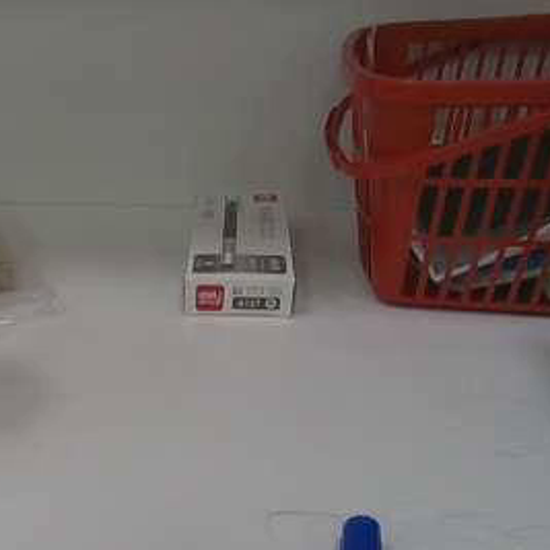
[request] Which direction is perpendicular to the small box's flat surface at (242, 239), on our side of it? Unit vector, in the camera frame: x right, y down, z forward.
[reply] [0.06, -0.92, -0.39]
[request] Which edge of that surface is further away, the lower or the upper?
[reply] upper
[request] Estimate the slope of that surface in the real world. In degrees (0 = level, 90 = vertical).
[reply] 0°
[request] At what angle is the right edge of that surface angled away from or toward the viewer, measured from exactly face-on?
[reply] away by 6°
